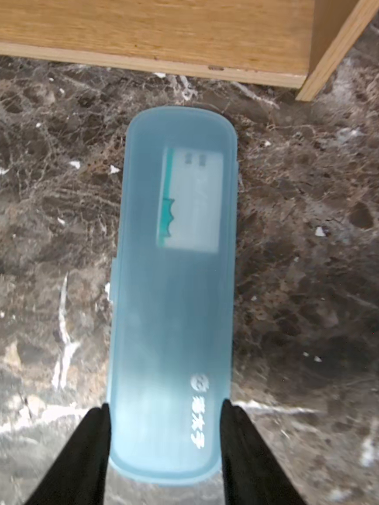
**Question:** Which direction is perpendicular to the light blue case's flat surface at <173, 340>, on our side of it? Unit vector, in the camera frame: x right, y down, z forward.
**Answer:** x=0.08, y=-0.05, z=-1.00

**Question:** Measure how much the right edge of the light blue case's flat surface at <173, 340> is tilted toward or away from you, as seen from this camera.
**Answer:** Away from me by 2°.

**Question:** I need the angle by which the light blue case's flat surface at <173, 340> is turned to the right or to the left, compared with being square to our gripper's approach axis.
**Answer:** To the left by 1°.

